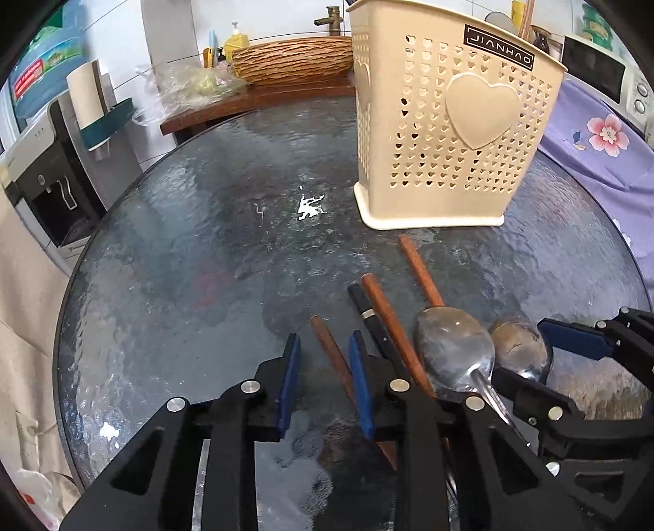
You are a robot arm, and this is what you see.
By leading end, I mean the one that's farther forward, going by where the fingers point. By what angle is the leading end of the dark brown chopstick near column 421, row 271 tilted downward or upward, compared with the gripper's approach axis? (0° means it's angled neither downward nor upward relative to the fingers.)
Up by 38 degrees
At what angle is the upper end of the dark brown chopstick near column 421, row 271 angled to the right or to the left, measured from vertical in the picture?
Left by 27 degrees
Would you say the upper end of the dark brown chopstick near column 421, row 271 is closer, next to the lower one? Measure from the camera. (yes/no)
No
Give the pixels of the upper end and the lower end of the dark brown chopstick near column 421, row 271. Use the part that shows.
column 401, row 234 and column 438, row 308
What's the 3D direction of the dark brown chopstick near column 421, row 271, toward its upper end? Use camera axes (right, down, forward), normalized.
x=-0.20, y=-0.76, z=0.61
